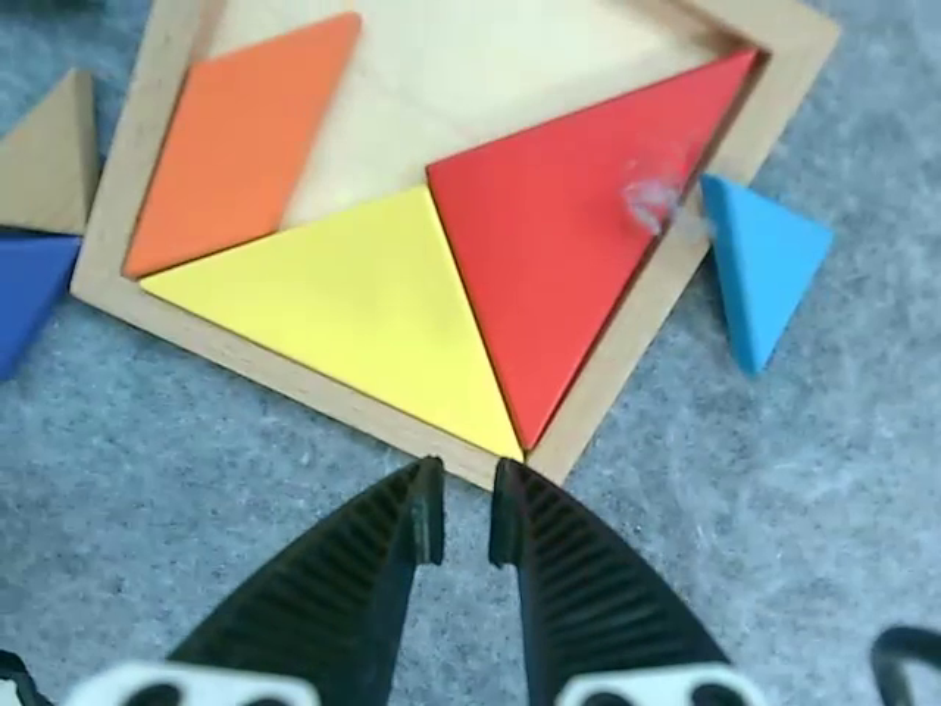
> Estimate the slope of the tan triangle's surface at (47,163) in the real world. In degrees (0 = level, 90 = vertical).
2°.
